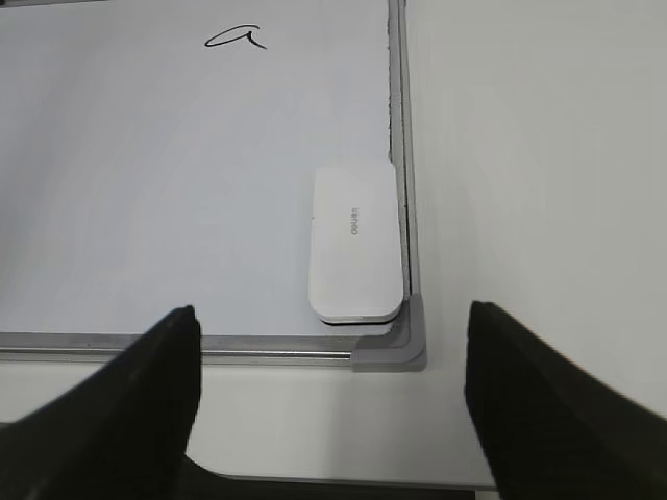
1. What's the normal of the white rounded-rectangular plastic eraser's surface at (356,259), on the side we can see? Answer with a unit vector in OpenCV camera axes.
(-0.16, -0.52, -0.84)
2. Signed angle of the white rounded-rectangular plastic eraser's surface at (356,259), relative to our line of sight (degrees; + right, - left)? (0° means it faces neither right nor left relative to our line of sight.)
-8
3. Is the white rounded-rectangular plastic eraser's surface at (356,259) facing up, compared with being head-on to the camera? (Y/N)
Y
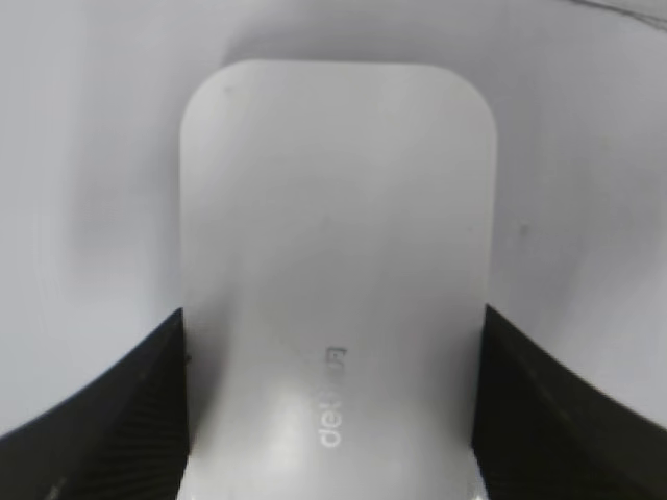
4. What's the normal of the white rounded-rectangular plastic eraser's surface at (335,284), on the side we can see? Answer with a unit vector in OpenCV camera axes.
(-0.01, 0.18, -0.98)
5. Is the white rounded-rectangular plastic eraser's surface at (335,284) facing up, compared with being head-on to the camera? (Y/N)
N
